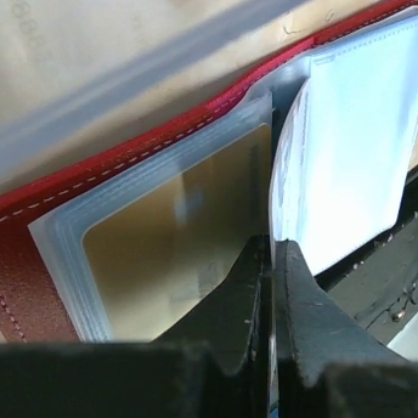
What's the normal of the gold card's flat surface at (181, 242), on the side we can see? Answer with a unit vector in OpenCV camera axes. (0.66, 0.48, -0.58)
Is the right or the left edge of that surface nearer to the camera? left
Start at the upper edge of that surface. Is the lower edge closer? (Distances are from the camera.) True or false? false
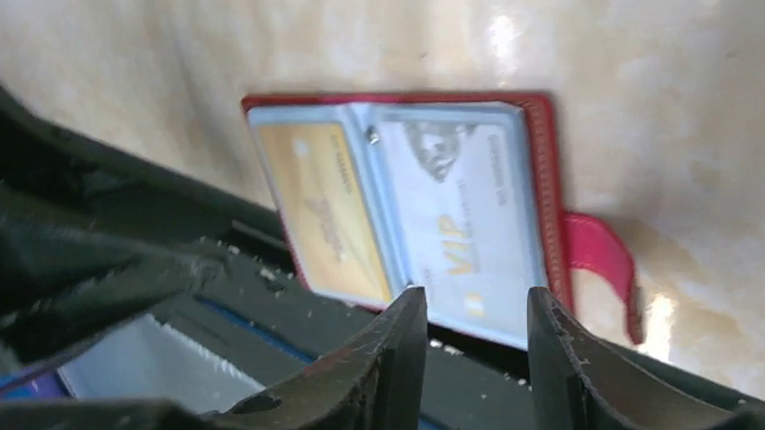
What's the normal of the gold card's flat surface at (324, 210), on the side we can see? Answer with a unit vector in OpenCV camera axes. (-0.65, 0.42, -0.63)
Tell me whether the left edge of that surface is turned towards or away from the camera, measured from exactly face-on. away
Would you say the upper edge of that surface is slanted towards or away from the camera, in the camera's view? towards
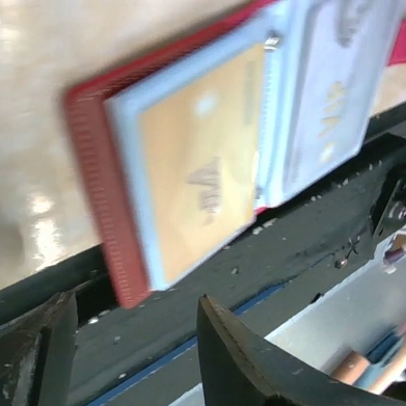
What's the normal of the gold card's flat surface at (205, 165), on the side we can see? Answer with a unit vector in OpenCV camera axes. (0.68, 0.48, -0.55)
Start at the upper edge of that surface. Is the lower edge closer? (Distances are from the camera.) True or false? false
